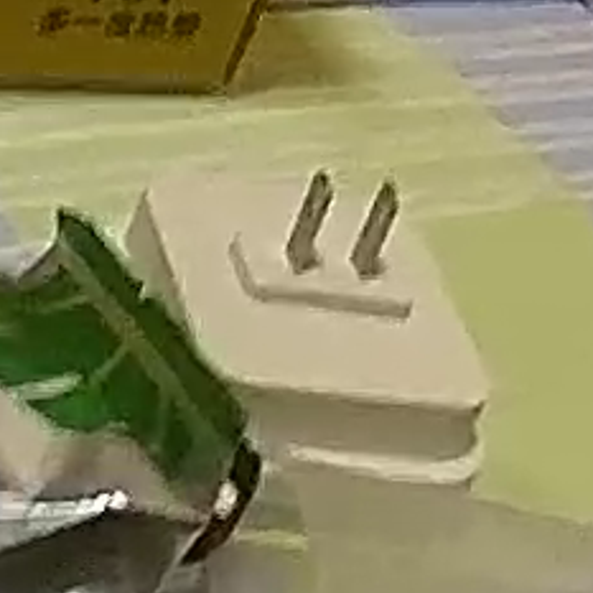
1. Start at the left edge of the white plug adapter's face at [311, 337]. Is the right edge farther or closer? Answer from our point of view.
Farther
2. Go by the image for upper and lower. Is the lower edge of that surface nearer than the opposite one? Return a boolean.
True
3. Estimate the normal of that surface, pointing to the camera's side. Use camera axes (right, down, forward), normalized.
x=0.37, y=-0.71, z=-0.60
